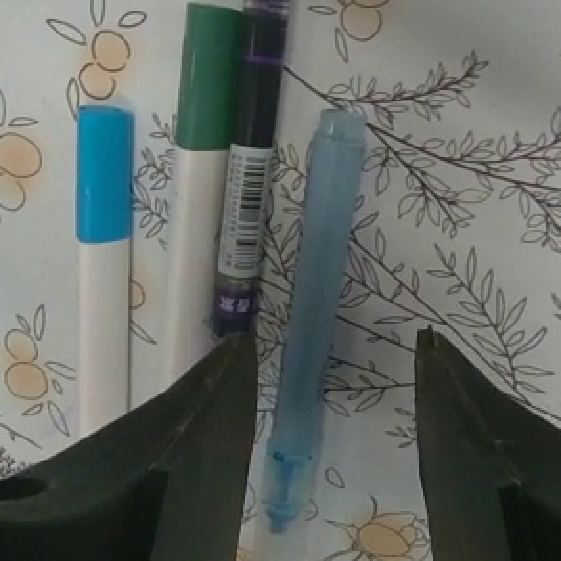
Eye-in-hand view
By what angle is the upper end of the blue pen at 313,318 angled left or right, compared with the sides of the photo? Right by 9°.
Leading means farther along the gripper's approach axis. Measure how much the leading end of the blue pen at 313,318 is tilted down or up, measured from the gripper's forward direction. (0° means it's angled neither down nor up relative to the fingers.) Up by 60°.
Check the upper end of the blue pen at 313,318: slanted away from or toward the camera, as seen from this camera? Toward.
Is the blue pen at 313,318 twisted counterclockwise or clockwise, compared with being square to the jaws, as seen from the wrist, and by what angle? Clockwise by 10°.
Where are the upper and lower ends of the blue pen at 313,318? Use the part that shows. 345,111 and 280,535
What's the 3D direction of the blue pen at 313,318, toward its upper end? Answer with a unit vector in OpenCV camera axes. [0.12, -0.92, -0.38]
